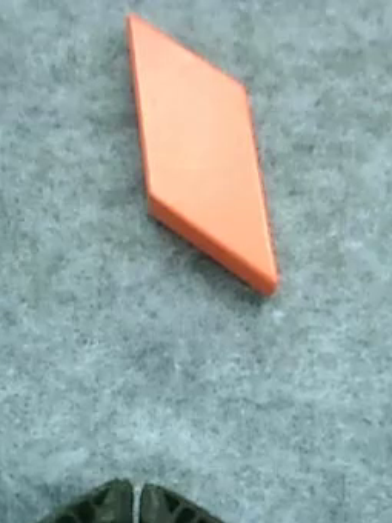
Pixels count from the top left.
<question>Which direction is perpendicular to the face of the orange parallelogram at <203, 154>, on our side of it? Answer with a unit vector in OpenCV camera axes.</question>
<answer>(0.03, -0.41, -0.91)</answer>
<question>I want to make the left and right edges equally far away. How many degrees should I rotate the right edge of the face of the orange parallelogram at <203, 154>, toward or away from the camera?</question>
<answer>turn it 3° toward the camera</answer>
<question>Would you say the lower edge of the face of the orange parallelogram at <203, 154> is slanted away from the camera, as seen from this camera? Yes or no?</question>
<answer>no</answer>
